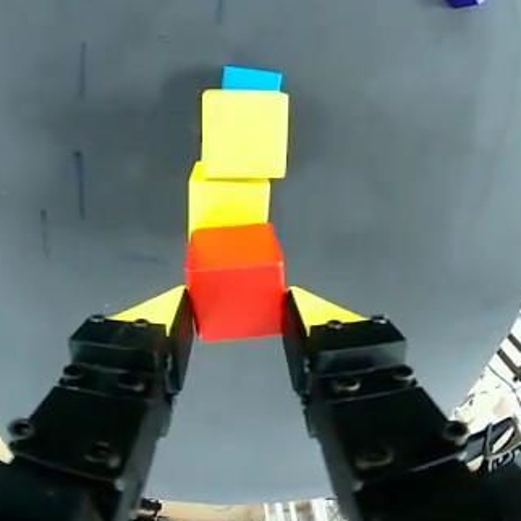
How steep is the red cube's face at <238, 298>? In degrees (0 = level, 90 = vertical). 2°.
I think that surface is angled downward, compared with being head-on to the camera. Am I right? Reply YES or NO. YES
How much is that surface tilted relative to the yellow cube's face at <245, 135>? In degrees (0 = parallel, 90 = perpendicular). 2°.
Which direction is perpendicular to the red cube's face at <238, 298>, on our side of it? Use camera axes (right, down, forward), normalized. (0.08, 0.48, -0.87)
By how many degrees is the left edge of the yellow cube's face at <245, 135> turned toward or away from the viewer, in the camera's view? Toward by 3°.
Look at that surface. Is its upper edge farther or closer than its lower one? Closer.
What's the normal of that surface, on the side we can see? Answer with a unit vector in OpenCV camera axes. (0.09, 0.51, -0.86)
